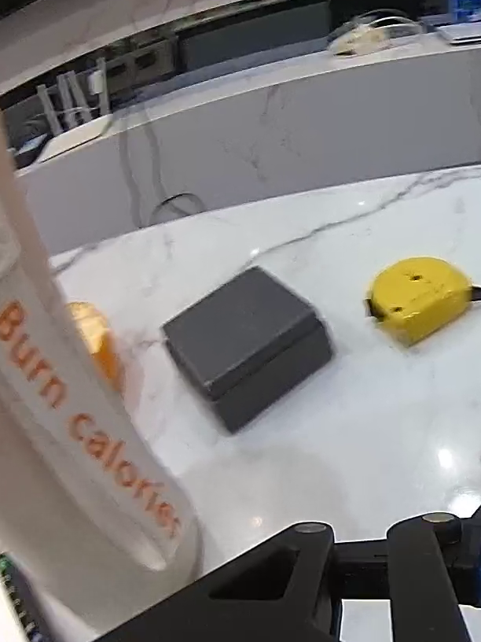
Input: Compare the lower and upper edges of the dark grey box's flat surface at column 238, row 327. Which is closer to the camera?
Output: Lower.
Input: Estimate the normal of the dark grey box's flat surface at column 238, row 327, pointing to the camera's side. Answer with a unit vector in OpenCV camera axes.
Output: [-0.33, -0.77, -0.55]
